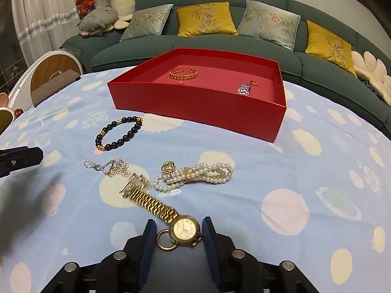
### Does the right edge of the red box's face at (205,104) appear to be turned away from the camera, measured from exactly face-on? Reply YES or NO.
NO

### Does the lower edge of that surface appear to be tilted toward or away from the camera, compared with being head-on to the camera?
away from the camera

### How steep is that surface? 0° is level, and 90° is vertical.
90 deg

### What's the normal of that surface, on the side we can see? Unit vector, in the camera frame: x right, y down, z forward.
(-0.38, 0.65, -0.66)

